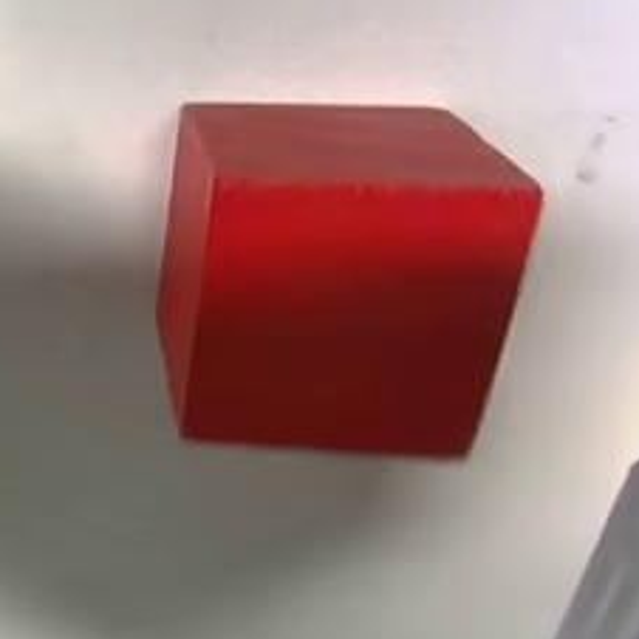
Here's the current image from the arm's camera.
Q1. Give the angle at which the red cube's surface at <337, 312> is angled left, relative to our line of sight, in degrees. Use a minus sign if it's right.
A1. -13

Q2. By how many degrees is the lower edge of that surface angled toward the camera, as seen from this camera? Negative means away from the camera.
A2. -24

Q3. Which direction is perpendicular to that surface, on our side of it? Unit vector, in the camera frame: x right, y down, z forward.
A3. [0.19, 0.41, -0.89]

